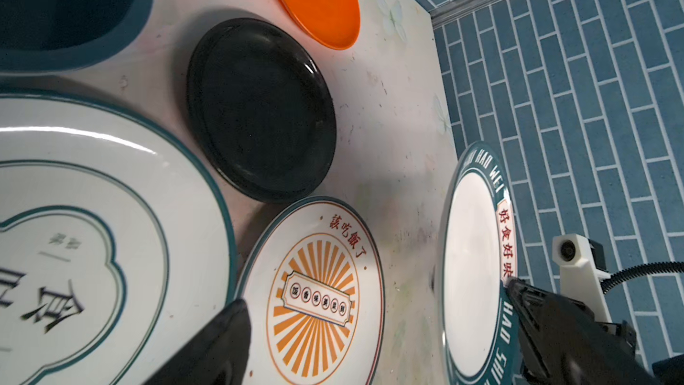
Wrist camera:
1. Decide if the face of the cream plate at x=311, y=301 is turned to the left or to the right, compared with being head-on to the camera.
to the right
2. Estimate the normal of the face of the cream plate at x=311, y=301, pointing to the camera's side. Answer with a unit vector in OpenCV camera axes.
[0.76, -0.12, -0.64]
